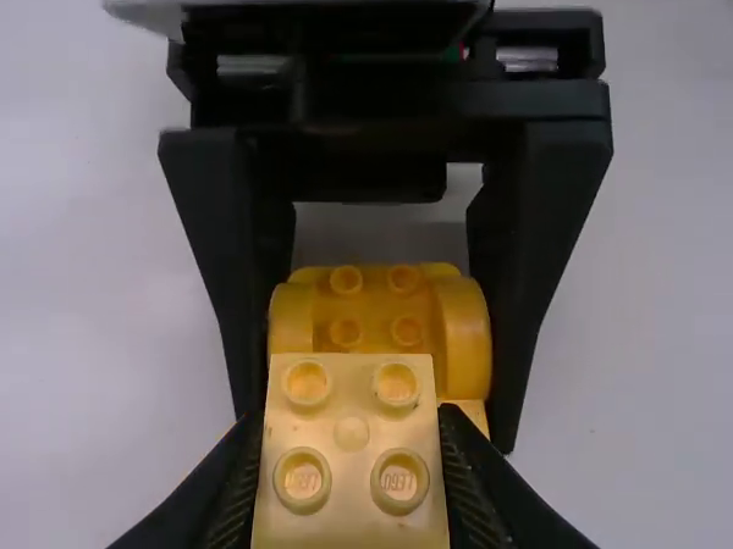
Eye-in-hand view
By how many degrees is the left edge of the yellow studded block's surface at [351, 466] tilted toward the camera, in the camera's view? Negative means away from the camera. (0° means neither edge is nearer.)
-2
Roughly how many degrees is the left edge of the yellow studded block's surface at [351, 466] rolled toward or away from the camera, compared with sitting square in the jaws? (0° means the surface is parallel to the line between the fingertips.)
Away by 1 degree
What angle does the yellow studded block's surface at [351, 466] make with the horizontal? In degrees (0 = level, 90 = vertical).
6 degrees
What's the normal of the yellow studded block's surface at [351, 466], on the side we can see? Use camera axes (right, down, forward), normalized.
(0.00, -0.45, -0.90)
